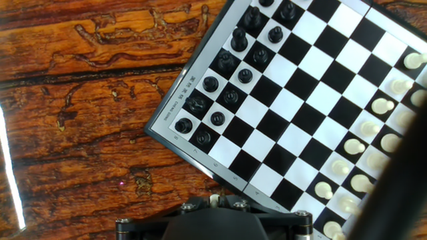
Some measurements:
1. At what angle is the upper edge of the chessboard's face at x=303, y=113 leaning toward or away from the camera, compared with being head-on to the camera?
1 degree away
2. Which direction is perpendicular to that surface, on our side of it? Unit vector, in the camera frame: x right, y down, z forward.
x=-0.09, y=0.01, z=-1.00
